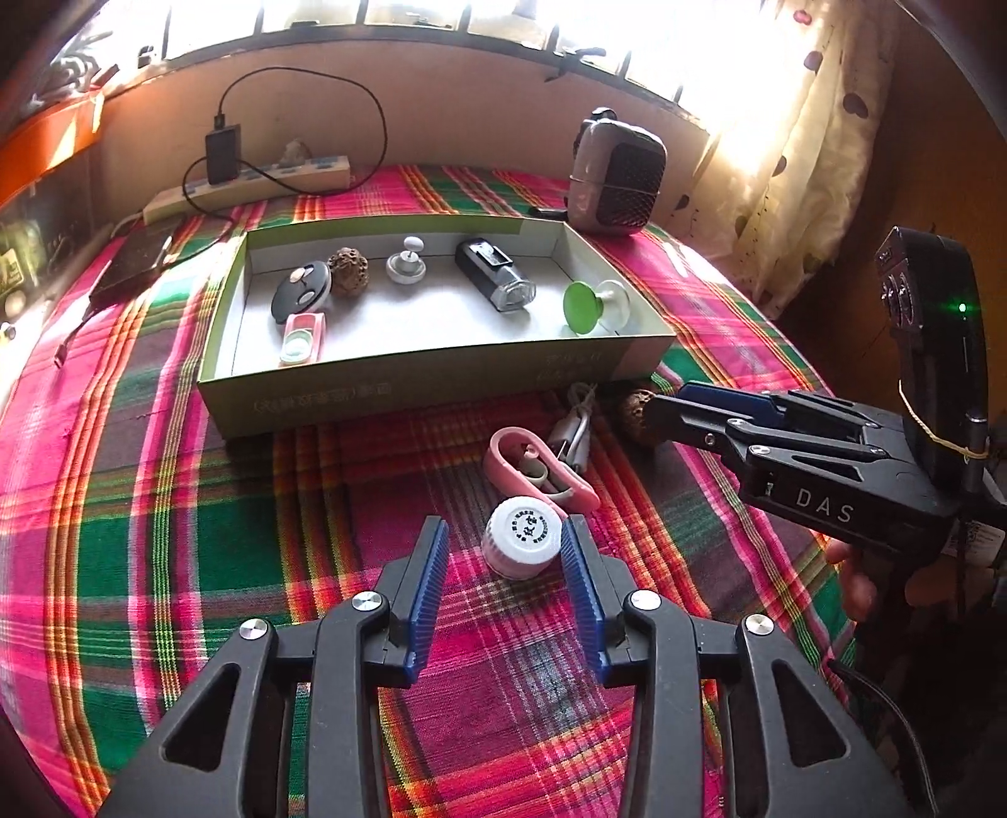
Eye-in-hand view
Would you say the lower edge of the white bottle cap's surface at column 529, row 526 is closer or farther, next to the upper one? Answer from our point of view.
closer
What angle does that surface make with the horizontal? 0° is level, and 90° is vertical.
1°
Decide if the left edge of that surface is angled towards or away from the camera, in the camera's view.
towards
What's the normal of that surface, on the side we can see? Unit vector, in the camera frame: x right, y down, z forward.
x=0.23, y=-0.67, z=-0.71
